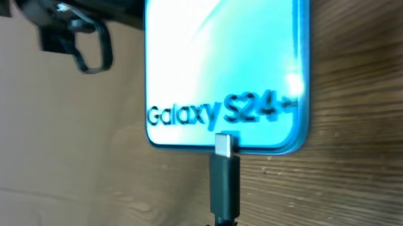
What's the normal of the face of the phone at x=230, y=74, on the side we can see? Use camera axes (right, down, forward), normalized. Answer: x=-0.69, y=-0.09, z=-0.72
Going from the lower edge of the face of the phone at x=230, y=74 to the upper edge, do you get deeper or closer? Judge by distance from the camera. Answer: deeper
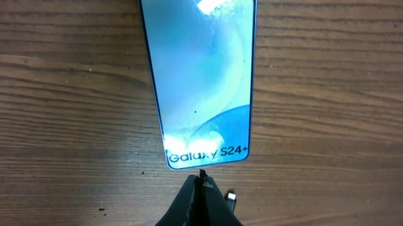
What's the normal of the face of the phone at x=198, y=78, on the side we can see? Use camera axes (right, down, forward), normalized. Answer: x=0.13, y=0.43, z=-0.89
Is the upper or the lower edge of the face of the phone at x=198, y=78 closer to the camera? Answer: upper
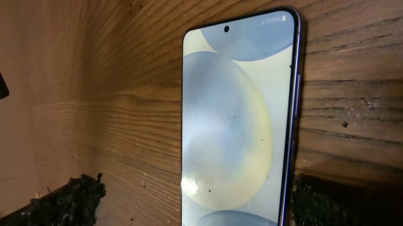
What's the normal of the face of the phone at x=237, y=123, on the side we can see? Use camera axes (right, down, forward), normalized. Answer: x=-0.69, y=0.09, z=-0.72
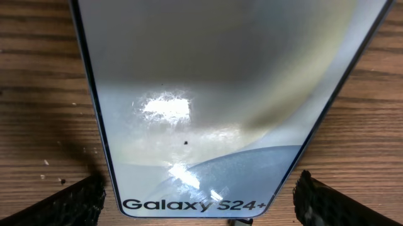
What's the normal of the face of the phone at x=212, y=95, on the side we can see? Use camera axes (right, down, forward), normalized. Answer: x=0.07, y=0.59, z=-0.81
